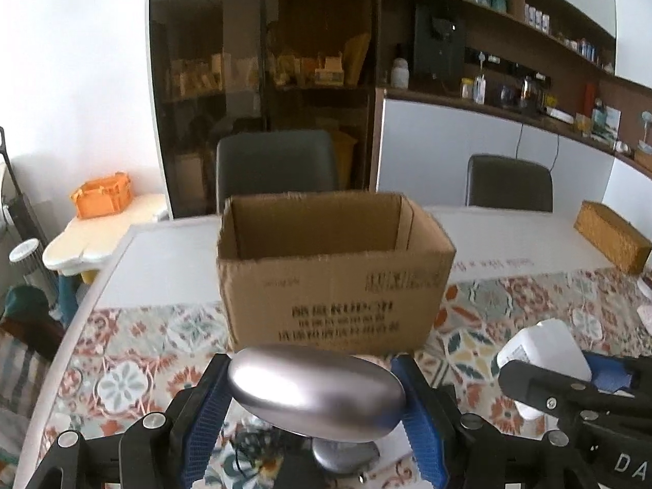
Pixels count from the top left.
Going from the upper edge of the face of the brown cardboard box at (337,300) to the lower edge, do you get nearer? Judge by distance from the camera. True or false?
False
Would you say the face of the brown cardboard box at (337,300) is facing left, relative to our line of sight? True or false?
False
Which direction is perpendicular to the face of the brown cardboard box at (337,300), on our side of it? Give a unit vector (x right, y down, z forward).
(0.15, 0.53, -0.84)
